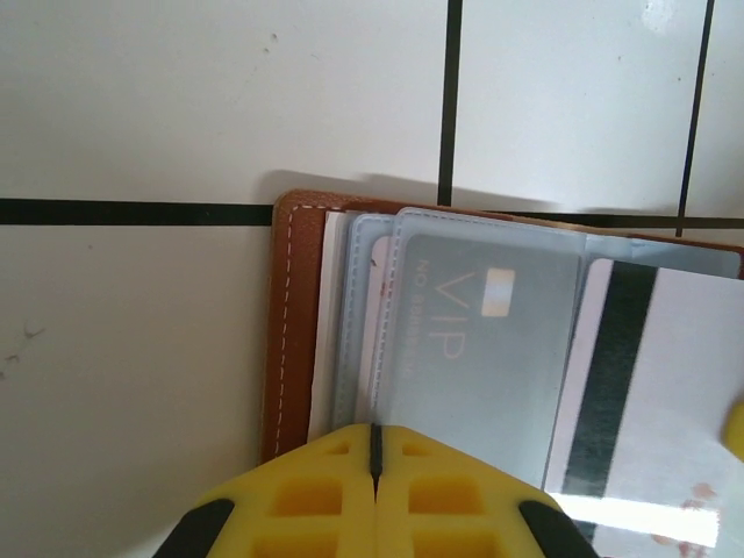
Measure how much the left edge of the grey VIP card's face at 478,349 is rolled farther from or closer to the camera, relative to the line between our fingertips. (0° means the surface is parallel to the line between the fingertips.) 28° closer
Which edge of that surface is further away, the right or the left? Right
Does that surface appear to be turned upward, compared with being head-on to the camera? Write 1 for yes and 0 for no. 0
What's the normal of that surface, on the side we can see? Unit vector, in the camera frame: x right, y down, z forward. [0.47, 0.15, -0.87]
